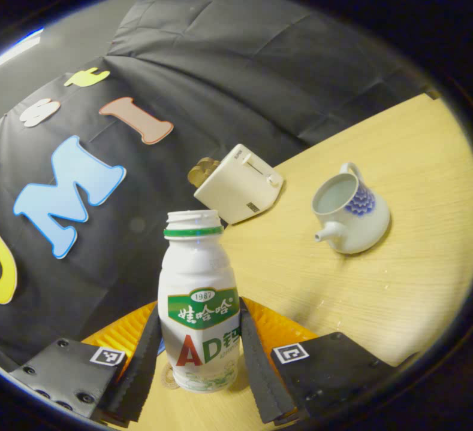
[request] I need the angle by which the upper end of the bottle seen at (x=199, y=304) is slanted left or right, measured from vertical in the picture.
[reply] Left by 3°.
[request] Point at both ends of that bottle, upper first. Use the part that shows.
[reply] (x=194, y=210) and (x=205, y=392)
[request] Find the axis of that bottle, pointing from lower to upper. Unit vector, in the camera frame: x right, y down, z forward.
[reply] x=-0.08, y=-0.98, z=0.18
